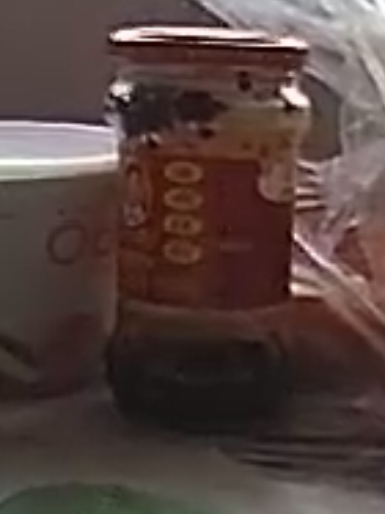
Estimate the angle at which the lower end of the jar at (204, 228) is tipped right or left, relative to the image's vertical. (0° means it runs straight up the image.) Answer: 4° left
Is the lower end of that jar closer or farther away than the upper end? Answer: farther away
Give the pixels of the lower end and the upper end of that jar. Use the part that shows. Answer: (190, 431) and (217, 27)
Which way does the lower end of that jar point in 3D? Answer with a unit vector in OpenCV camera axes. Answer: (-0.07, 0.98, 0.20)
